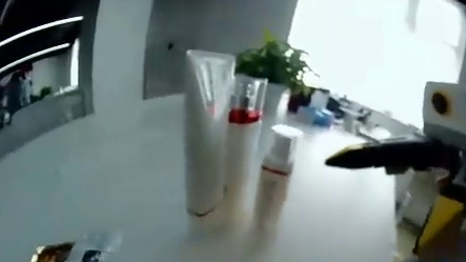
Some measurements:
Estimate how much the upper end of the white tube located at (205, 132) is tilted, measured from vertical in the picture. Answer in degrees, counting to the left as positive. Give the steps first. Ends: upper (210, 50); lower (206, 216)
Result: -1
